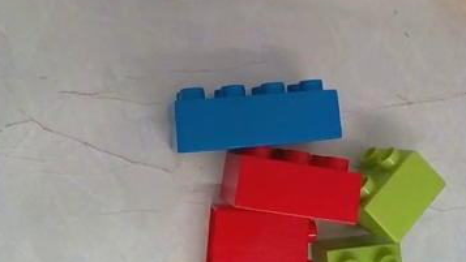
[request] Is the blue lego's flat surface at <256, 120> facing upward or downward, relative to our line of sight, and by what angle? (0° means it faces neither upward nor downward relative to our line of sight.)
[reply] Up by 2°.
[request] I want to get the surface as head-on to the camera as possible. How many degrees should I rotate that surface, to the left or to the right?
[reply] Turn it left by 13°.
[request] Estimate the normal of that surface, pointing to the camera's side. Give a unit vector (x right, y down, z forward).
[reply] x=0.19, y=-0.02, z=-0.98
